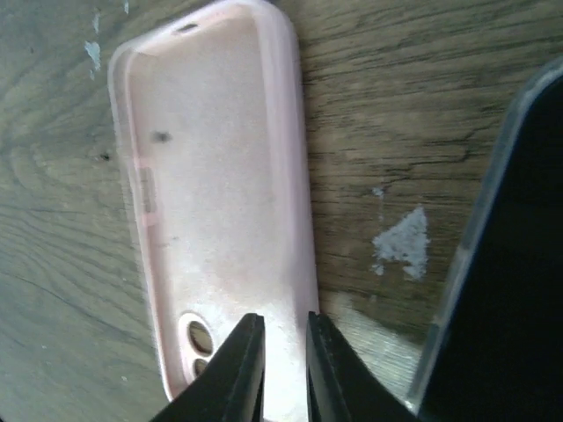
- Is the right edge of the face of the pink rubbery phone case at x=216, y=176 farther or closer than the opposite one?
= closer
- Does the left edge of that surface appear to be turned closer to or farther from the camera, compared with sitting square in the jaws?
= farther
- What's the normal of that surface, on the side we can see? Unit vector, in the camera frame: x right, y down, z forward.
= (-0.57, 0.16, -0.81)
